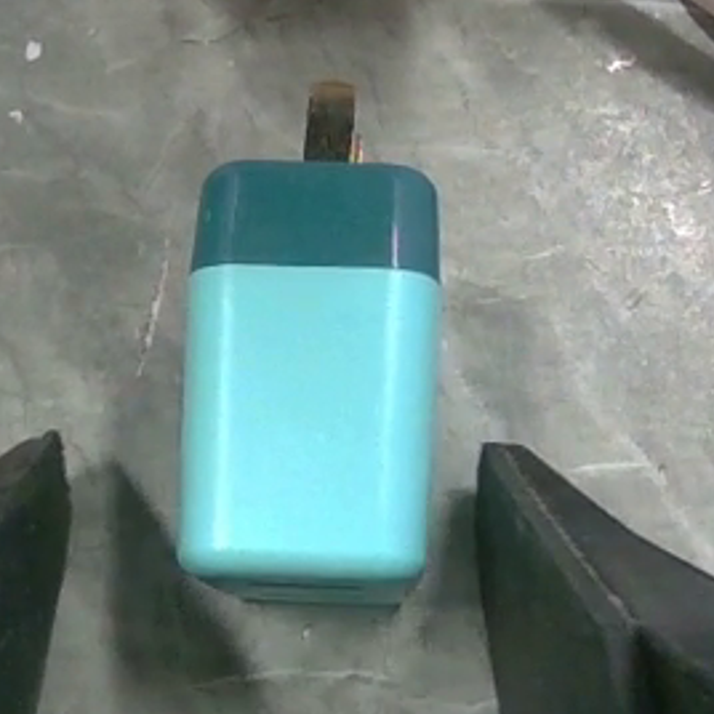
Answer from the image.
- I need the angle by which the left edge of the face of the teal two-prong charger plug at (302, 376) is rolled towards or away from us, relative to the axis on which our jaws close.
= Away by 2°
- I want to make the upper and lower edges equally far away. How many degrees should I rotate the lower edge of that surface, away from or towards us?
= Turn it away from us by 14°
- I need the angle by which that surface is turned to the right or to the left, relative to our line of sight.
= Left by 3°
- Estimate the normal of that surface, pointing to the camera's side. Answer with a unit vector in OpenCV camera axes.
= (0.00, -0.26, -0.97)
